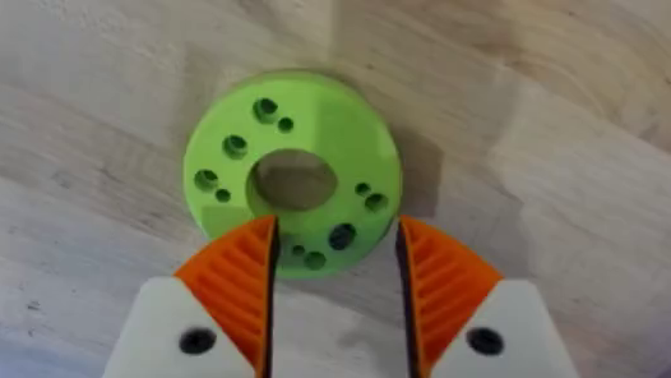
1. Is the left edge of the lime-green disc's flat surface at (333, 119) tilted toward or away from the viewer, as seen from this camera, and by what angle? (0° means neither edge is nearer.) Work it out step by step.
Normal (right, down, forward): [0.01, 0.43, -0.90]
Result: 0 degrees
